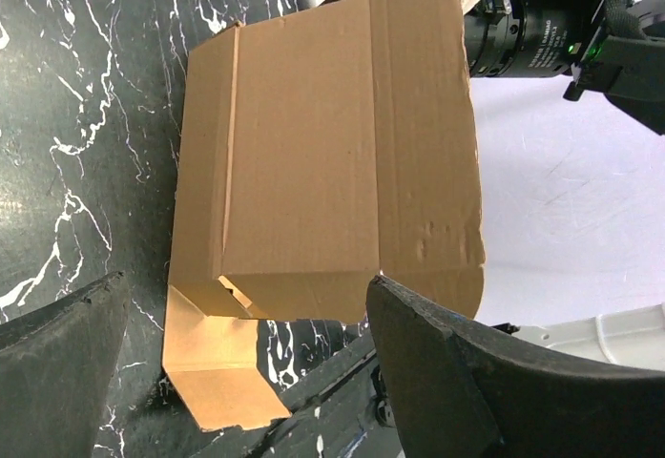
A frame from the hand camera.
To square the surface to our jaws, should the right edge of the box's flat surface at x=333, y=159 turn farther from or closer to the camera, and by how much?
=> turn it 27° farther from the camera
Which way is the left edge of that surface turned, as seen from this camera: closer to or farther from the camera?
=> farther
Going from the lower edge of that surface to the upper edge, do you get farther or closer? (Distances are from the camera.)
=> farther
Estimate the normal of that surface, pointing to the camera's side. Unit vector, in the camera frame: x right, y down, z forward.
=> (-0.28, -0.28, -0.92)
